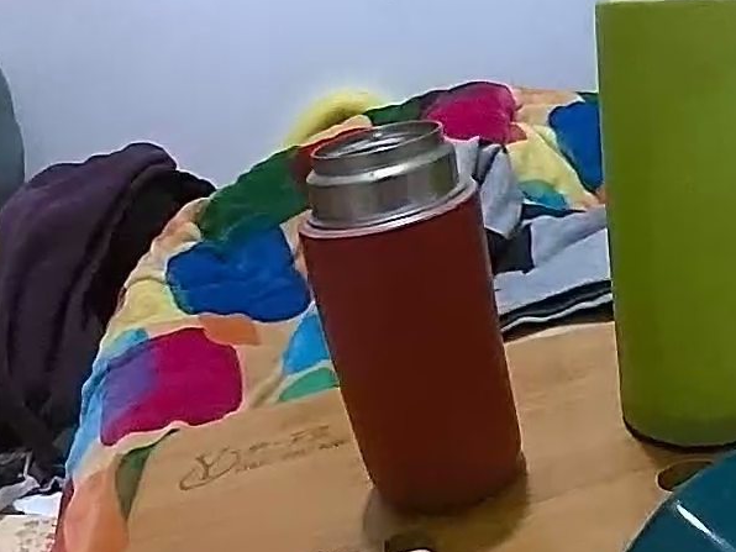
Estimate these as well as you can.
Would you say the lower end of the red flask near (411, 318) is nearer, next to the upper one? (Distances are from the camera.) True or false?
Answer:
False.
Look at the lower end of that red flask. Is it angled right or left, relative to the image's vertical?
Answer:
Right.
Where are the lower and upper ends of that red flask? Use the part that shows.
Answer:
(454, 508) and (381, 126)
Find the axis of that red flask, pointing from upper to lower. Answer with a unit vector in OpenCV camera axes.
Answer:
[0.20, 0.93, 0.30]
